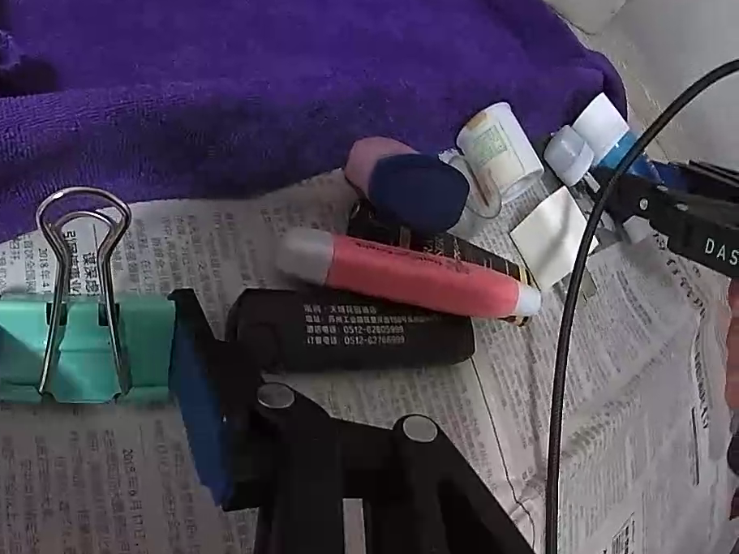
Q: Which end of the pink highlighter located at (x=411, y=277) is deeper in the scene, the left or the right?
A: the right end
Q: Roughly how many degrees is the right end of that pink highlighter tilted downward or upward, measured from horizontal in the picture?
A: downward by 12°
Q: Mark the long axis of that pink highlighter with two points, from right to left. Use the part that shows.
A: (x=540, y=305) and (x=278, y=247)
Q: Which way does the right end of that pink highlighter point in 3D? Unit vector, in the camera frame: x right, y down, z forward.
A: x=0.94, y=0.22, z=0.27
